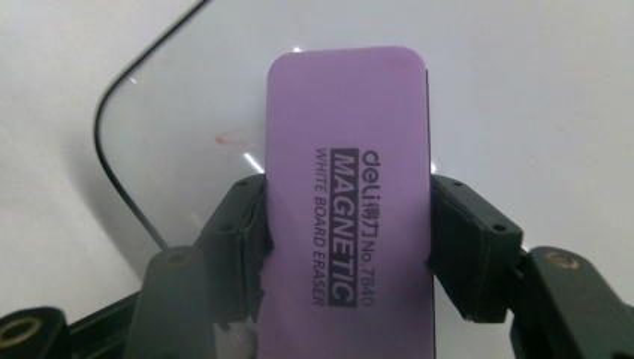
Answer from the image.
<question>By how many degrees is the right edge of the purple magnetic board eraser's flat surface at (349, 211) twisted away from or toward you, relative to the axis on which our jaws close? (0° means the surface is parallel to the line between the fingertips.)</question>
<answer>8 degrees toward.</answer>
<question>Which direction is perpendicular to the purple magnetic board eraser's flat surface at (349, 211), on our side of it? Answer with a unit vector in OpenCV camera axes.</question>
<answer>x=-0.13, y=-0.14, z=-0.98</answer>
